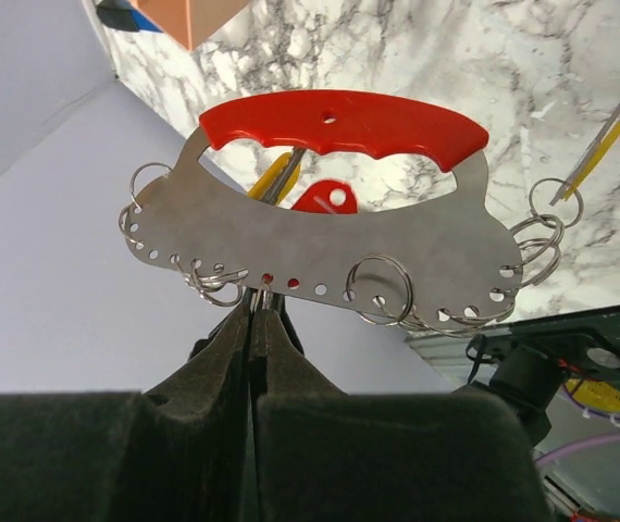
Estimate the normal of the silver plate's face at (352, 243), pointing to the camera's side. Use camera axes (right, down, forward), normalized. x=-0.16, y=-0.24, z=-0.96
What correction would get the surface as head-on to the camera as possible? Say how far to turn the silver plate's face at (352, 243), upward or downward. Turn it 16 degrees down
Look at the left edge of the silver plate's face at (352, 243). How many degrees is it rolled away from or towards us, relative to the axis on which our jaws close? 15 degrees away
